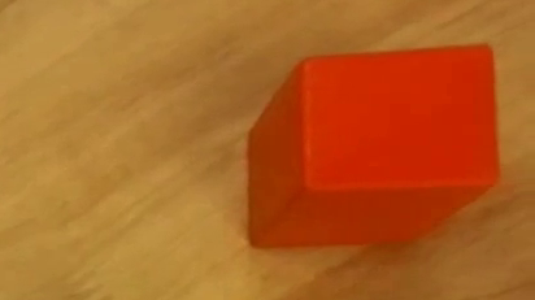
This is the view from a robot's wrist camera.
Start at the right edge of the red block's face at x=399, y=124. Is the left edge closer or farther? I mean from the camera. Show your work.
Normal (right, down, forward): x=0.25, y=-0.38, z=-0.89
Result: Closer
